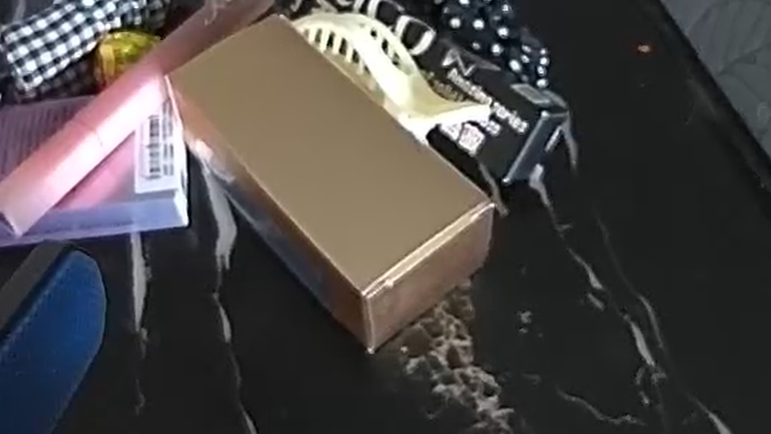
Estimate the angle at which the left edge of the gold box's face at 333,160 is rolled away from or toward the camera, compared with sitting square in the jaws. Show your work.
Normal (right, down, forward): [-0.03, -0.55, -0.83]
Line between the fingertips: [1.00, 0.01, -0.06]
Result: toward by 1°
